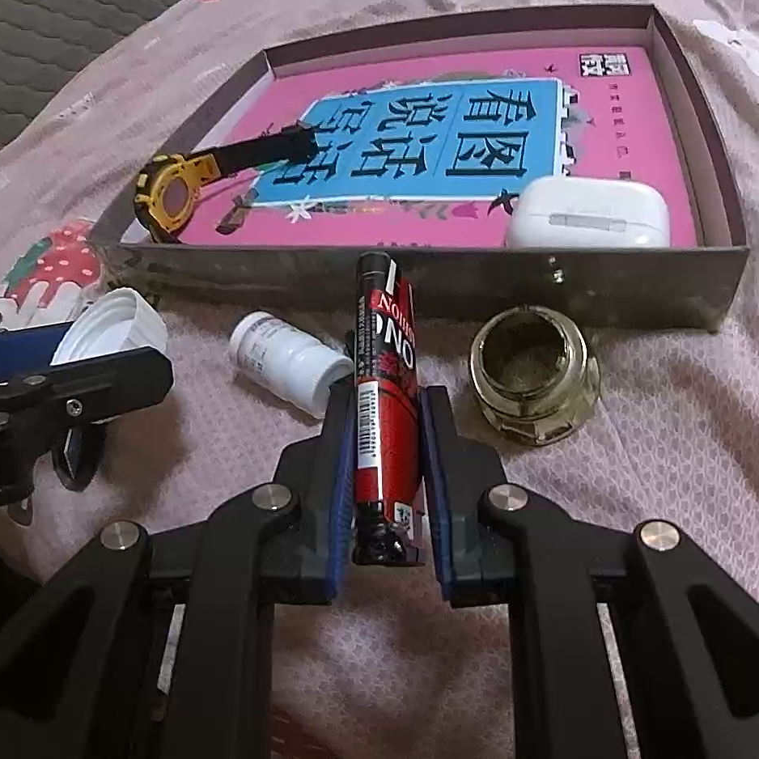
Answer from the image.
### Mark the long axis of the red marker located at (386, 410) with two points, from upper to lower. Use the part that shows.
(386, 253) and (387, 566)

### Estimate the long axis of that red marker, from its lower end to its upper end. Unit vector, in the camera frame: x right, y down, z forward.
x=0.00, y=-0.92, z=0.40

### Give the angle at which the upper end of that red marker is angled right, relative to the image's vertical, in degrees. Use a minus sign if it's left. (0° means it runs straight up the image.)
0

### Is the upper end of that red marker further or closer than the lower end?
further

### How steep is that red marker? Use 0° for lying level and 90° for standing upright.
4°

